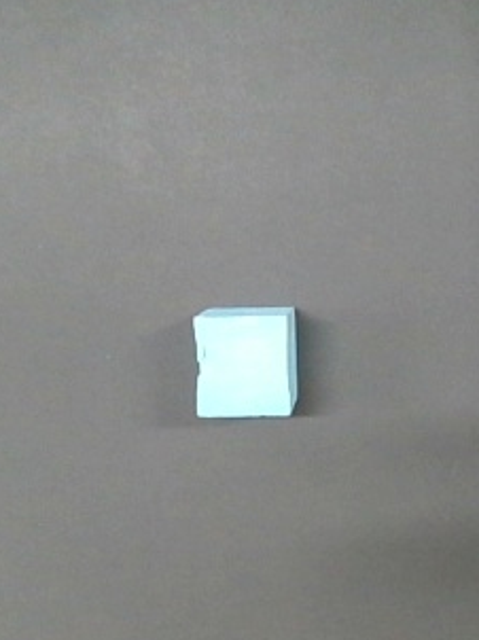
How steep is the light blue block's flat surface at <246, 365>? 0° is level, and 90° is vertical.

3 deg

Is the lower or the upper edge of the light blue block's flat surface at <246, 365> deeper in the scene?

Lower

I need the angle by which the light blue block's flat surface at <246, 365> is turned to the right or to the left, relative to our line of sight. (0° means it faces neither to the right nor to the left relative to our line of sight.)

Left by 10 deg

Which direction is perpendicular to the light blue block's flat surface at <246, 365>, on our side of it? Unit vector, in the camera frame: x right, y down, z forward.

[-0.18, 0.11, -0.98]

